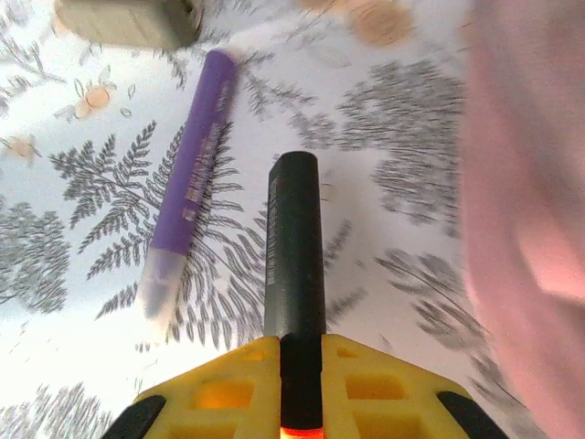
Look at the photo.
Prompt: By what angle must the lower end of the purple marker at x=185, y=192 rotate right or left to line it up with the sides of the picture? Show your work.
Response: Ends: lower x=146, y=336; upper x=225, y=50
Result: turn it right by 15 deg

